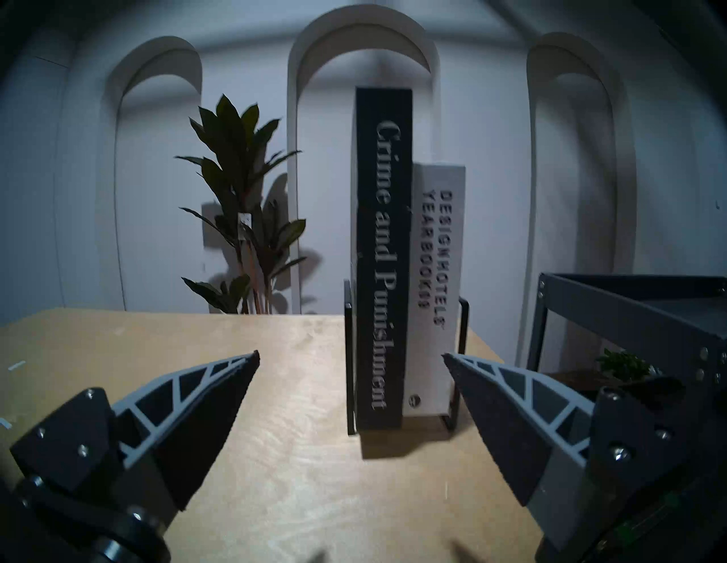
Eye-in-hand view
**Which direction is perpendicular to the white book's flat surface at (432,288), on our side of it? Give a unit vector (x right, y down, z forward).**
(0.08, 0.19, -0.98)

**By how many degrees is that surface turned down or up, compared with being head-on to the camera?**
down by 13°

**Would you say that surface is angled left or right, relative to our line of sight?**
right

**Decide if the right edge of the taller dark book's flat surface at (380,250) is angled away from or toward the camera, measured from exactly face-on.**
away from the camera

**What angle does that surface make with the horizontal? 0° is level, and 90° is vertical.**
90°

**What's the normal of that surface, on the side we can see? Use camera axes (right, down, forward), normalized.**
(0.10, 0.19, -0.98)

